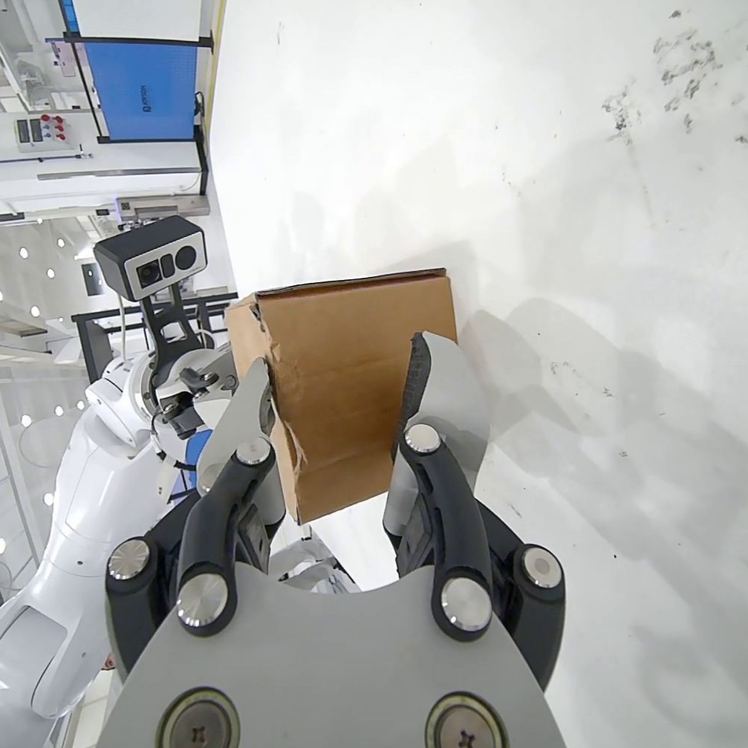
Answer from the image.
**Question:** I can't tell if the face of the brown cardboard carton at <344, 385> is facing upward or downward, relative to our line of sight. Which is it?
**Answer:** Down

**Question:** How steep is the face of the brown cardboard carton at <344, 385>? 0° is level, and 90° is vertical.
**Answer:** 85°

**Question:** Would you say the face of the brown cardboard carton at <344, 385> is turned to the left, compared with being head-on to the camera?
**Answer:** No

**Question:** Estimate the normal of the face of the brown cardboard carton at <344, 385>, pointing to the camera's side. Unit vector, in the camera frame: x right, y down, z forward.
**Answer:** x=0.42, y=0.19, z=-0.89

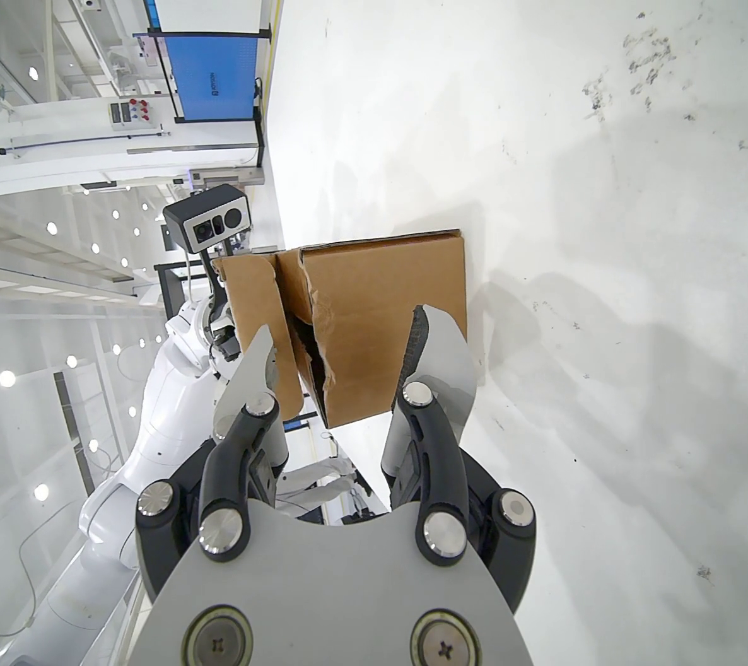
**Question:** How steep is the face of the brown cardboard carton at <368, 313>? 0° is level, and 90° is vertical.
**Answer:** 85°

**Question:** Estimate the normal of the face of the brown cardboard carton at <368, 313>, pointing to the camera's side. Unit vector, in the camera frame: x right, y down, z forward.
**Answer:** x=0.33, y=0.24, z=-0.91

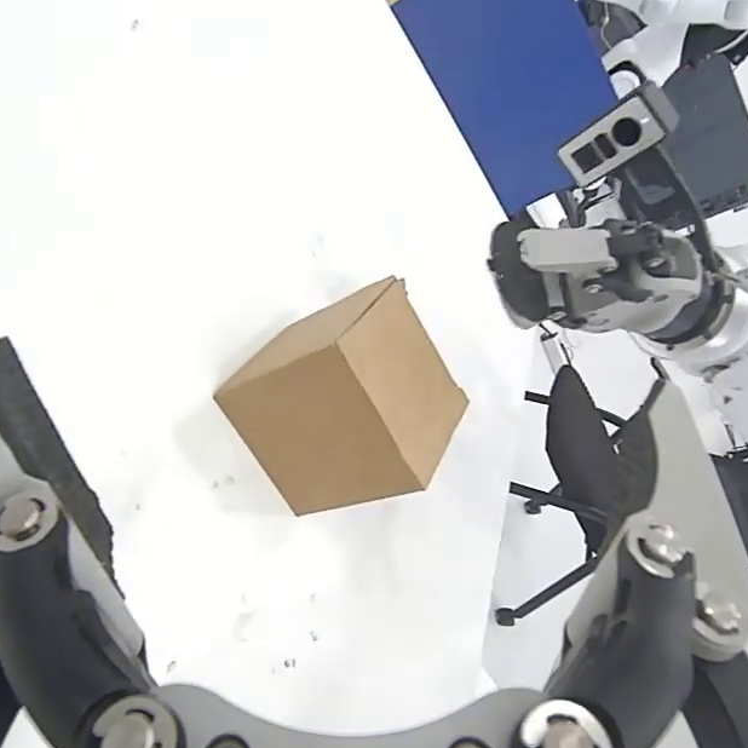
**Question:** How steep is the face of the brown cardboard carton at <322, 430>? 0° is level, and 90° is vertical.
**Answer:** 88°

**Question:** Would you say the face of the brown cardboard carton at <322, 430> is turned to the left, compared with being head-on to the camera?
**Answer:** Yes

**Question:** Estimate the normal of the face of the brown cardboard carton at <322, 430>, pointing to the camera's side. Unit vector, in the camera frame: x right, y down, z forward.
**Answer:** x=-0.32, y=0.48, z=-0.82

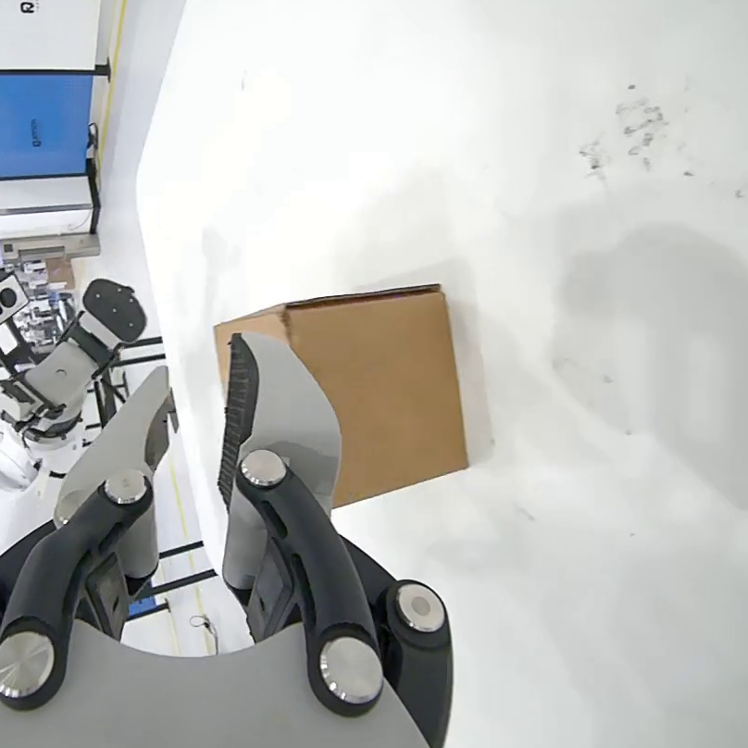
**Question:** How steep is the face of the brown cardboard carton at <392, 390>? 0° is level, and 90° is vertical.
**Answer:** 88°

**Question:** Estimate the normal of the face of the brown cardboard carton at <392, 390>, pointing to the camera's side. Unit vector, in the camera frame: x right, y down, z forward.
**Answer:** x=0.60, y=0.04, z=-0.80

